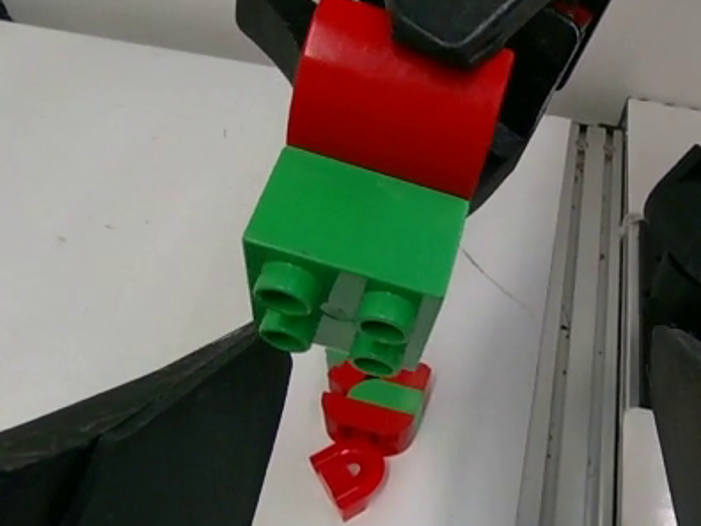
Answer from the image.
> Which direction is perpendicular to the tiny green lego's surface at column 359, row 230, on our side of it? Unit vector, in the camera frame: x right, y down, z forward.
[0.12, -0.52, -0.85]
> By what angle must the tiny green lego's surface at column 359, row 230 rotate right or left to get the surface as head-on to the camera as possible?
turn it left by 9°
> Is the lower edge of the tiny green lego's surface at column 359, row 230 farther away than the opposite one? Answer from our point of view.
no
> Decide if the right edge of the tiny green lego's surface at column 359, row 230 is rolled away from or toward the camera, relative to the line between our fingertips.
away
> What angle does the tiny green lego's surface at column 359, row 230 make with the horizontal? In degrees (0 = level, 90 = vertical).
15°
